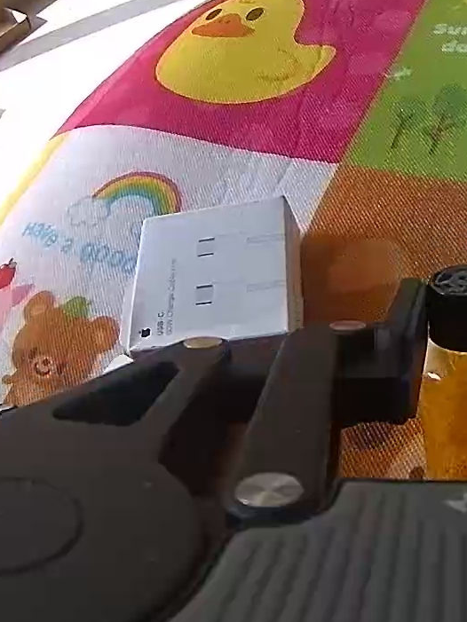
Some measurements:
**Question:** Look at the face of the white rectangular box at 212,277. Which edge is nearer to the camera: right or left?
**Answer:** right

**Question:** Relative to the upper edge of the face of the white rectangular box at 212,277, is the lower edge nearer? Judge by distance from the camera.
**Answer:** yep

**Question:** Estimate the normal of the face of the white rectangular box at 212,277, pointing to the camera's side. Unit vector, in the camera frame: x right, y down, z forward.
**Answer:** x=-0.32, y=-0.50, z=-0.81

